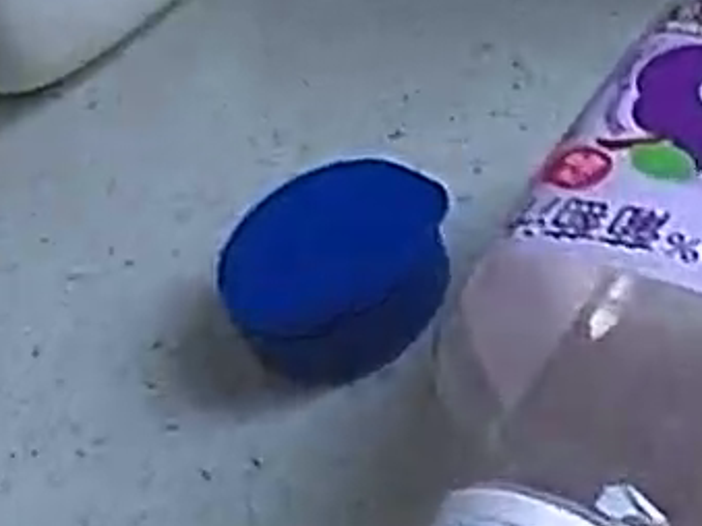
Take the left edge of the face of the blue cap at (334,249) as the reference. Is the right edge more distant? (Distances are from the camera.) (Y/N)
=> N
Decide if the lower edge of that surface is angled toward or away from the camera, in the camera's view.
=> toward the camera
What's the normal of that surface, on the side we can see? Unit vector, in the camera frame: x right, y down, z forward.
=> x=-0.31, y=-0.68, z=-0.67
